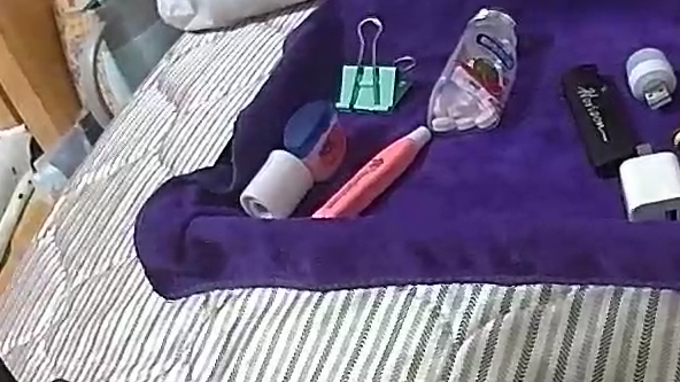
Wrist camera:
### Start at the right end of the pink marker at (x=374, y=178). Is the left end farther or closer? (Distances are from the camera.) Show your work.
Ends: left (x=319, y=227); right (x=430, y=131)
Axis, right to left (right, down, forward): [-0.74, 0.61, -0.27]
Result: closer

